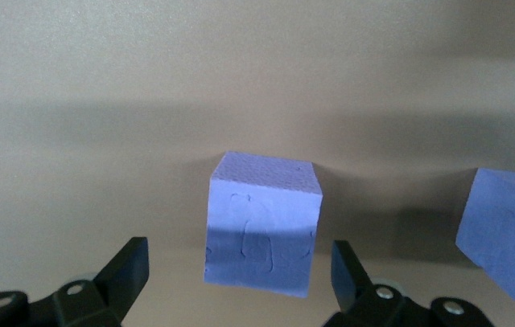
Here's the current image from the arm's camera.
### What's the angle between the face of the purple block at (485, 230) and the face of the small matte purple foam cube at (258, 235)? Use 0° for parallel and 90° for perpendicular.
89°

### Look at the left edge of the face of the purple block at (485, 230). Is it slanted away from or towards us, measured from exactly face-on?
away from us

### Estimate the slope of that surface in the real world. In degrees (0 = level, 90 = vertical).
88°

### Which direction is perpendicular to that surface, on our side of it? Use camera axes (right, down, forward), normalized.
(-0.99, -0.13, 0.00)

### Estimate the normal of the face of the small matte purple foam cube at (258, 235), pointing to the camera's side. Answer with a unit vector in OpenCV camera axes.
(-0.06, 0.27, -0.96)

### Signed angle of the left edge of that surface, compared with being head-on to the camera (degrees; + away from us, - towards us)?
4

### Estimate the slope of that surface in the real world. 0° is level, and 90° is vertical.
1°

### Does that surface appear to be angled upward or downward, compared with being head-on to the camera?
downward

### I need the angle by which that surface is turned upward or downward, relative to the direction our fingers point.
downward by 6°

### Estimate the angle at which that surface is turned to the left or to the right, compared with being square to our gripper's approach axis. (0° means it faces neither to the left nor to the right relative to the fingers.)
to the left by 3°

